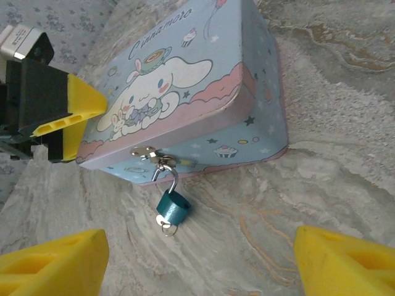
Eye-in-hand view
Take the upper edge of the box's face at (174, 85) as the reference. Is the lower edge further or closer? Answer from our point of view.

Closer.

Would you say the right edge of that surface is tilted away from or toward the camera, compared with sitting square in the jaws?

Toward.

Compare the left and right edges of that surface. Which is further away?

Left.

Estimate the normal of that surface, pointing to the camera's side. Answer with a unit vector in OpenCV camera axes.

[-0.62, -0.38, -0.69]

